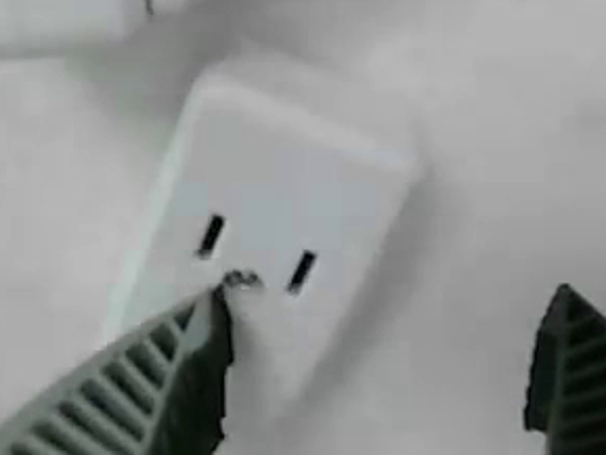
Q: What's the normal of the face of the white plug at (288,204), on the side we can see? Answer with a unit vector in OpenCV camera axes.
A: x=0.05, y=0.54, z=-0.84
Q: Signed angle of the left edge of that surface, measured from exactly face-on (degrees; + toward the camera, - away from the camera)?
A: 3
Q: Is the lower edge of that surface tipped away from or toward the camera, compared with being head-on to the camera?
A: away
